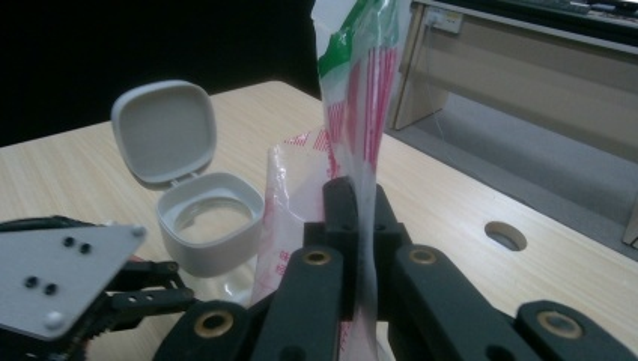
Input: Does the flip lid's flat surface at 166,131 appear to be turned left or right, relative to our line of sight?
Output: right
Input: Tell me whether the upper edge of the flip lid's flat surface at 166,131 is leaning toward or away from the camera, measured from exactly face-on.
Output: toward the camera
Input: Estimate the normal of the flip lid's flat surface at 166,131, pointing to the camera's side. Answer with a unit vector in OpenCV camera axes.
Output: (0.76, 0.43, -0.50)
